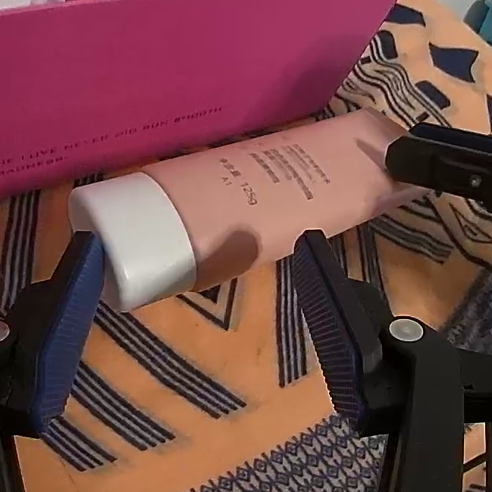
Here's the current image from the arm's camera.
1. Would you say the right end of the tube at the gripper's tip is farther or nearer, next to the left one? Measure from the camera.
Farther
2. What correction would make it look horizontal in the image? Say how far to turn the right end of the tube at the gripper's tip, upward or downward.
Turn it downward by 20°
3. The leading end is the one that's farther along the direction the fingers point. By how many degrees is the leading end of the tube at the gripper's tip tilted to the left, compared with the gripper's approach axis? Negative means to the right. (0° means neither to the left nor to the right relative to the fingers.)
-55
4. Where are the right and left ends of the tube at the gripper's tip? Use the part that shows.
(410, 138) and (81, 258)
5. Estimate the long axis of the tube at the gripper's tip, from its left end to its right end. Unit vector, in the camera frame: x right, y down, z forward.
x=0.76, y=-0.32, z=0.57
